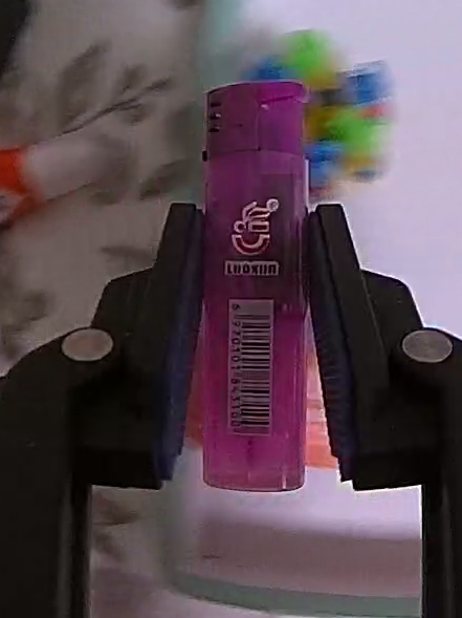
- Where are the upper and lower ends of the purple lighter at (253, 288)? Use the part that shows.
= (247, 83) and (258, 490)
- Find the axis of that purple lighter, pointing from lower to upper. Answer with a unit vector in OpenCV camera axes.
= [-0.02, -1.00, -0.08]
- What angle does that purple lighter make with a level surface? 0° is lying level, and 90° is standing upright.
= 10°
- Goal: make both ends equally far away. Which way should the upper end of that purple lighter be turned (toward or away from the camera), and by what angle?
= Turn it away from the camera by 3°
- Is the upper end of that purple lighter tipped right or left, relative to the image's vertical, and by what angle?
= Left by 2°
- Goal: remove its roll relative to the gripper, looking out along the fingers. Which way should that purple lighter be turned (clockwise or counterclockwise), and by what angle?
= Turn it clockwise by 2°
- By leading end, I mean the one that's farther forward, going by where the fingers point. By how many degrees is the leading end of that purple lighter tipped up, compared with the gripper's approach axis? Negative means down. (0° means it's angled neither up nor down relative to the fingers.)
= 57
